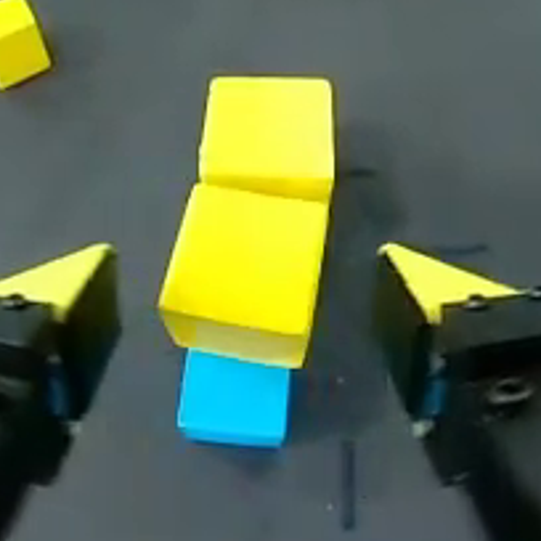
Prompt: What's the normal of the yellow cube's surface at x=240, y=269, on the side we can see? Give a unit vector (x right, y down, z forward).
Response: (-0.03, -0.38, -0.92)

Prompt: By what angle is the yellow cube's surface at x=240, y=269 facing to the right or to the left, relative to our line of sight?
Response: 5° left

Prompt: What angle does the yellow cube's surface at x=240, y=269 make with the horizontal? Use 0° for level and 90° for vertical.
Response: 2°

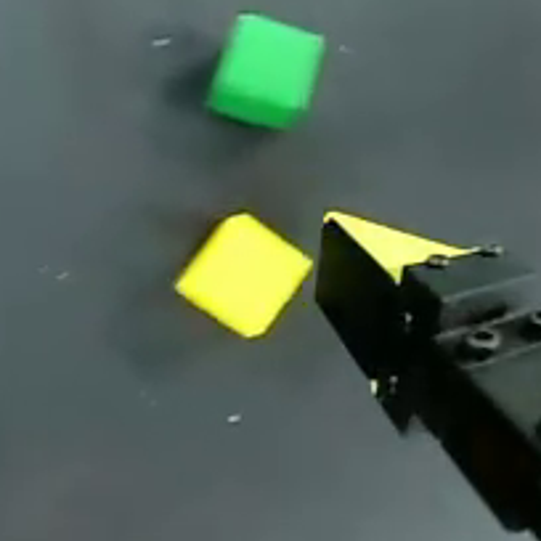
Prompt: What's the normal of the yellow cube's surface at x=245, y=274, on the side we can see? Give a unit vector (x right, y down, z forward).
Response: (0.22, -0.02, -0.97)

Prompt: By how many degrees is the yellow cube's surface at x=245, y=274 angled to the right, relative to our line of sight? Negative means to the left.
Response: 10

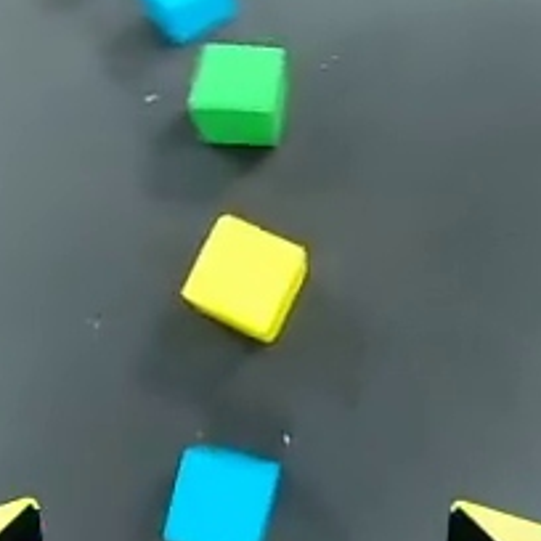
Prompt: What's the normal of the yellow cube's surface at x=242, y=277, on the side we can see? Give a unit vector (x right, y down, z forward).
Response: (-0.07, -0.26, -0.96)

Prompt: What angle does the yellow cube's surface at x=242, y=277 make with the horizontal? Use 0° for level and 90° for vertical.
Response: 1°

